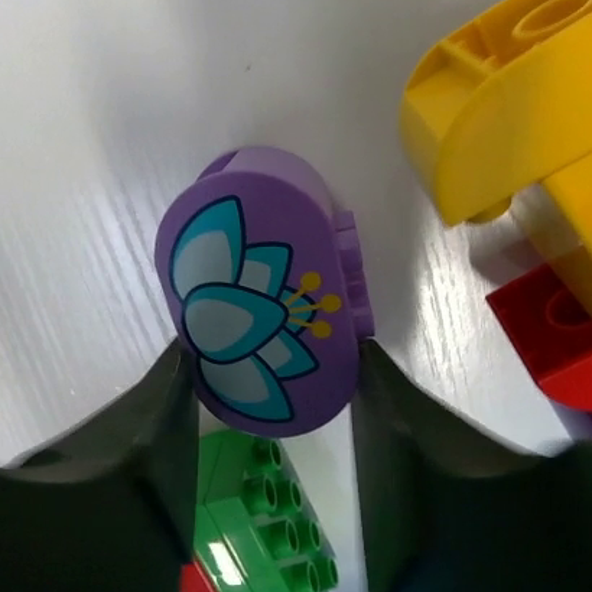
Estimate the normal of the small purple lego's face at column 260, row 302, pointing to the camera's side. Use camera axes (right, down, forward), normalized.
(-0.09, 0.37, -0.92)
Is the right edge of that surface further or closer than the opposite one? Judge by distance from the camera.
closer
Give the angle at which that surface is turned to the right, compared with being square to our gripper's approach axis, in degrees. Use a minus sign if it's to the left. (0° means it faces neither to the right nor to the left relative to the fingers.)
-8
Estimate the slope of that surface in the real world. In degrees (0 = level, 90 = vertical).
2 deg
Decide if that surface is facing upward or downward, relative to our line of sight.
down
